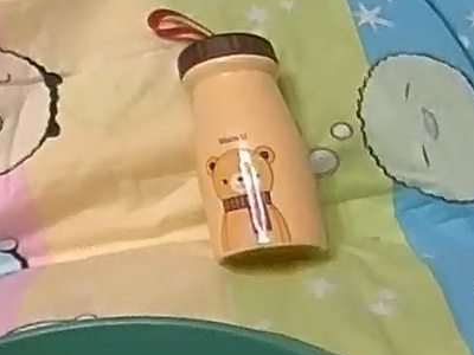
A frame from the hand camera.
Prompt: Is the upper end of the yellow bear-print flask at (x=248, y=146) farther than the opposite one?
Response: Yes

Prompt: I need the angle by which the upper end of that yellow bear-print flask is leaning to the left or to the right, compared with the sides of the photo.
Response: 12 degrees to the left

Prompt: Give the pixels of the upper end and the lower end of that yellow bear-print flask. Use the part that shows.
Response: (x=220, y=29) and (x=271, y=265)

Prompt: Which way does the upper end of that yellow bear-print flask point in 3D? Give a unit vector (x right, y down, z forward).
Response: [-0.15, -0.93, 0.32]

